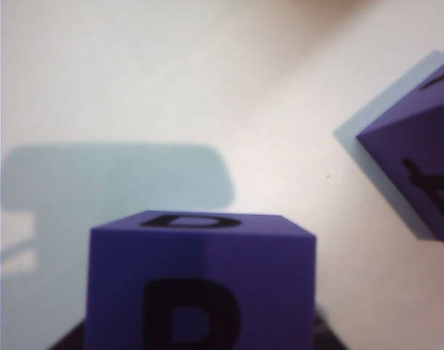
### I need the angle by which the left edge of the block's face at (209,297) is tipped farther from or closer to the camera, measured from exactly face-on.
3° farther

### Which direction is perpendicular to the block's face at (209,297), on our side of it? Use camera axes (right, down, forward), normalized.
(-0.01, 0.06, -1.00)

